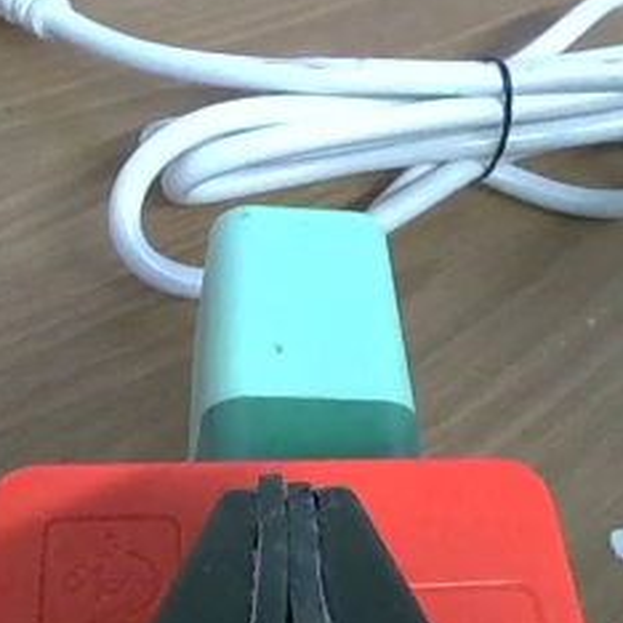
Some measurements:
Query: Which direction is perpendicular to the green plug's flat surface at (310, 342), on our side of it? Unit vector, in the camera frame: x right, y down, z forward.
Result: x=0.21, y=-0.59, z=-0.78
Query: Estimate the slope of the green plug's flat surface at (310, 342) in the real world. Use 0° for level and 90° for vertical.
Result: 4°
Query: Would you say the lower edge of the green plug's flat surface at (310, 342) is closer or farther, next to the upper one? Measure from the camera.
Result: closer
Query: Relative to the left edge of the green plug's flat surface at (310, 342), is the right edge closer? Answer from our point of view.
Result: no
